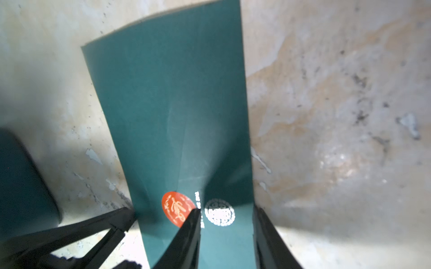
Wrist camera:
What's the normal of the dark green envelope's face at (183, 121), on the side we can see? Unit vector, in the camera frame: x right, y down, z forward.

[-0.35, 0.30, -0.89]

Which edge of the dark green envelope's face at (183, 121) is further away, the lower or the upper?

The lower edge.

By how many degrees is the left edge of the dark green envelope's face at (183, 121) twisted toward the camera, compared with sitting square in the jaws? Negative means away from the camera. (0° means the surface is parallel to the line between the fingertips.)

-18

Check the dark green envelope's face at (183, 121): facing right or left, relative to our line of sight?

Left.

